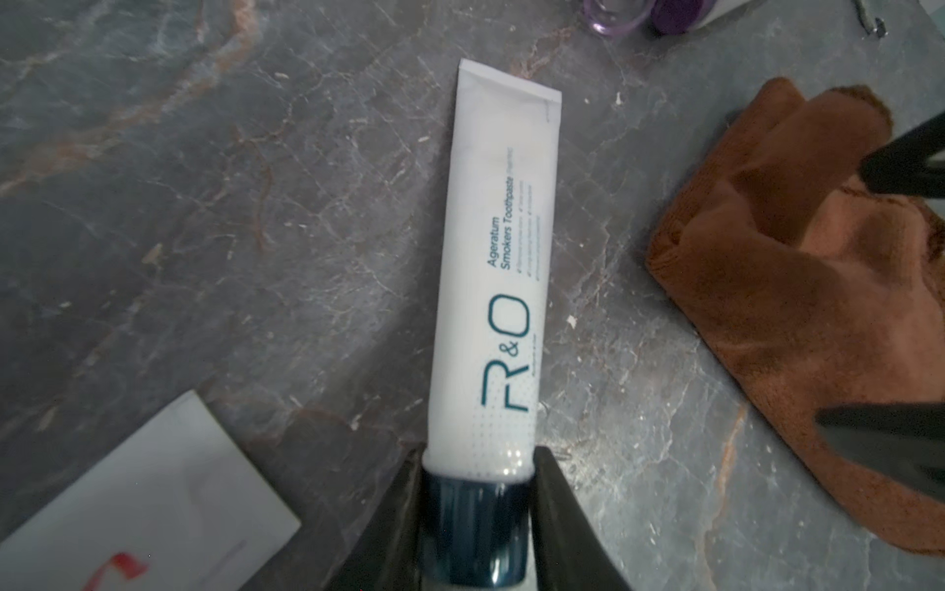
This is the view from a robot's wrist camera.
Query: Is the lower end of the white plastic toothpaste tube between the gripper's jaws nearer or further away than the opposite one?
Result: nearer
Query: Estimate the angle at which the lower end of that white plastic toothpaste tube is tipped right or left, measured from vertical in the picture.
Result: 4 degrees left
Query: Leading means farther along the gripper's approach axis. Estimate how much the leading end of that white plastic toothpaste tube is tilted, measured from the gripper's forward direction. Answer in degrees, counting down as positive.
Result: -35
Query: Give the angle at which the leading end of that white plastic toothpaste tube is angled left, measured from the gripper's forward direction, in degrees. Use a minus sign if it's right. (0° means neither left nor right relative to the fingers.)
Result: -7
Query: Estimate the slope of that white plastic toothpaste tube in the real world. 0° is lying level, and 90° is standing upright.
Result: 13 degrees
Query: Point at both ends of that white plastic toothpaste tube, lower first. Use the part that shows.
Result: <472, 586> and <512, 61>
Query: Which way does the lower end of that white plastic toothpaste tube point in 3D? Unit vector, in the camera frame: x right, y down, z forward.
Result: x=-0.10, y=0.89, z=-0.45
